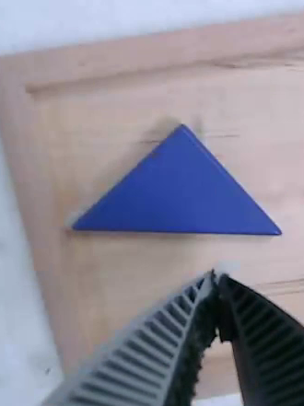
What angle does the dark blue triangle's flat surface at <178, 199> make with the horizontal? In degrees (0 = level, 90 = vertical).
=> 2°
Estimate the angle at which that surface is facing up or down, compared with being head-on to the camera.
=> down by 9°
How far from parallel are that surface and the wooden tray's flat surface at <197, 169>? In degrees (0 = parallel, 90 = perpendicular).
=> 2°
